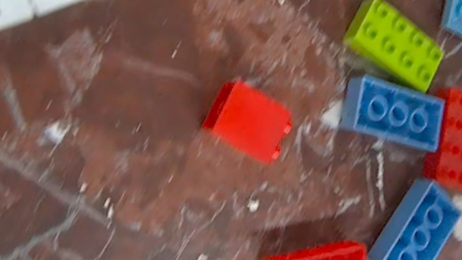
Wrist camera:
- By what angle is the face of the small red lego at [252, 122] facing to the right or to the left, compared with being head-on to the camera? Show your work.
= Normal (right, down, forward): x=0.26, y=0.02, z=-0.96
Result: to the right by 17°
